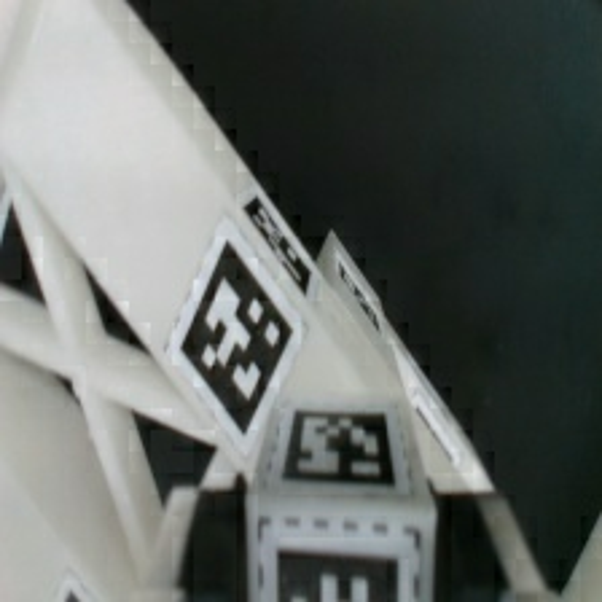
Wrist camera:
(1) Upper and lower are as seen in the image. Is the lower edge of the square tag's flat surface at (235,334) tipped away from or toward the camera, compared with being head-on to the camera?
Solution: Away.
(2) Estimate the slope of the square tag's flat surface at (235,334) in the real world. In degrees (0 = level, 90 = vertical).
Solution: 2°.
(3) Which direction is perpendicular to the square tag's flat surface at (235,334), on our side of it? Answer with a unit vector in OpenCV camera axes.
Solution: (-0.06, 0.22, -0.97)
